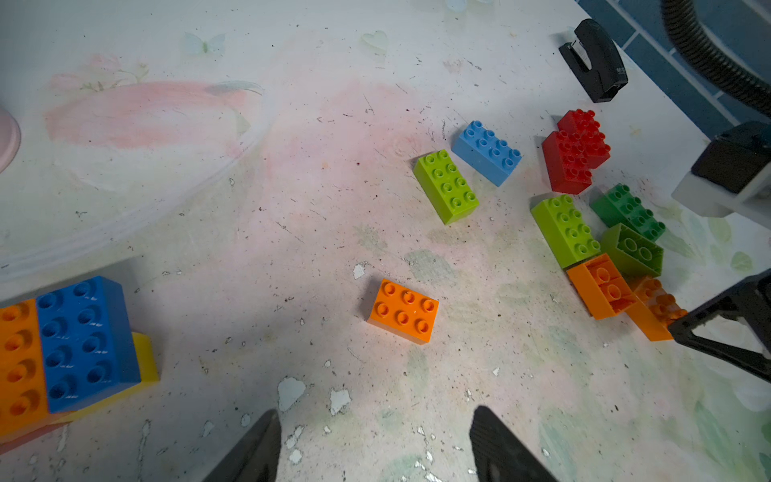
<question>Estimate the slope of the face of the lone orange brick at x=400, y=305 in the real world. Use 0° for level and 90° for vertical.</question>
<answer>4°.</answer>
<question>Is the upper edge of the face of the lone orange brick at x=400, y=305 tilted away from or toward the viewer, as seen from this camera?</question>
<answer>Away.</answer>
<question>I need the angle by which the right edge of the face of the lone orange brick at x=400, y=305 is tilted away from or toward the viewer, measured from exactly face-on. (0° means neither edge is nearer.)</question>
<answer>10° away.</answer>
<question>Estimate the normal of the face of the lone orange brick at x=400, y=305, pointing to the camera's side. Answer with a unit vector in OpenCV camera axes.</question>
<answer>x=0.12, y=-0.39, z=-0.91</answer>
